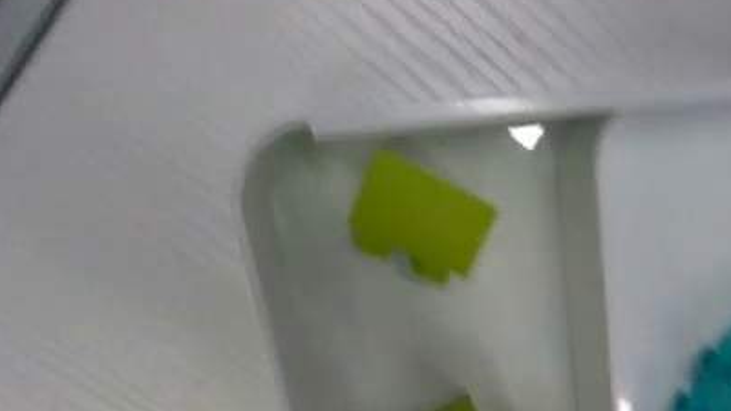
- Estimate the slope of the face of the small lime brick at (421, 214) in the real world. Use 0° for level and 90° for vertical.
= 7 degrees
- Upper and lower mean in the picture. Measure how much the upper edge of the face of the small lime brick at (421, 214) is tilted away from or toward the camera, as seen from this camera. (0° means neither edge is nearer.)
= 5 degrees toward
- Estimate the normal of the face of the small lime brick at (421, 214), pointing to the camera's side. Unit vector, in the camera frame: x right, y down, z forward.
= (-0.15, 0.08, -0.99)
